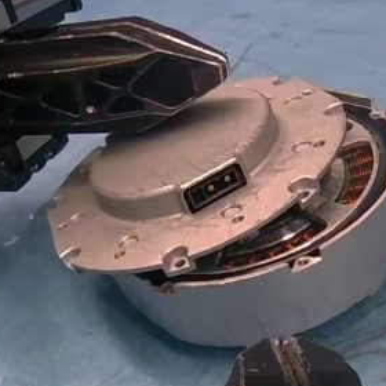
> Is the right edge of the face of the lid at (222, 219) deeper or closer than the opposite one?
closer
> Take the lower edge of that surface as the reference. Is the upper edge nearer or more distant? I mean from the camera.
more distant
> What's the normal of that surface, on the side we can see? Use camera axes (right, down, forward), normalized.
x=-0.35, y=-0.76, z=-0.54
